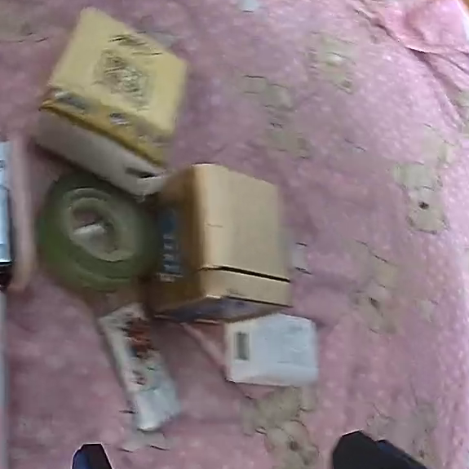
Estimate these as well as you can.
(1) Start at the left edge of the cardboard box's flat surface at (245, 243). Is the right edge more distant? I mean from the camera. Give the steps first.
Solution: Normal (right, down, forward): (0.65, -0.31, -0.69)
Result: yes
